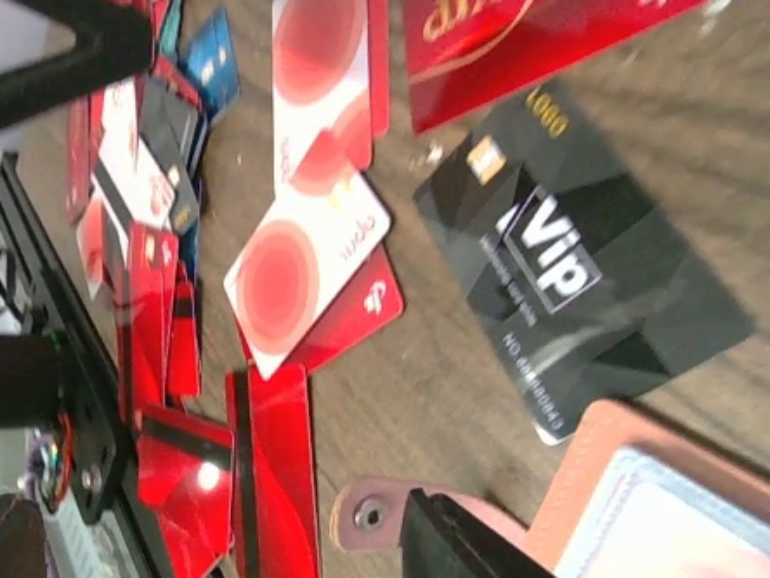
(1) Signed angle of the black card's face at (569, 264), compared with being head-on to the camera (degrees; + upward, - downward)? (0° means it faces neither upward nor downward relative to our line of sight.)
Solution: 6
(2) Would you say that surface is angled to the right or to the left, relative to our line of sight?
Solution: Left
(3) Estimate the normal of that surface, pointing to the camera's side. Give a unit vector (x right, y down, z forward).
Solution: (-0.69, -0.07, -0.72)
